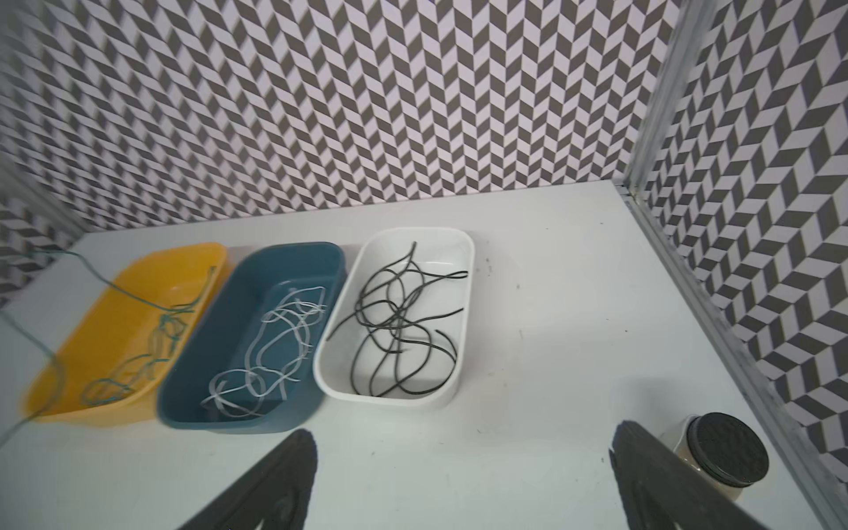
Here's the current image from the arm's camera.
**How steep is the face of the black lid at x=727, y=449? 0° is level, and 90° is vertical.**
4 deg

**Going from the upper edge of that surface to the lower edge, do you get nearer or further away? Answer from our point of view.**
Nearer

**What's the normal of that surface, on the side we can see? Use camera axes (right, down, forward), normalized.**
x=-0.20, y=-0.74, z=-0.64

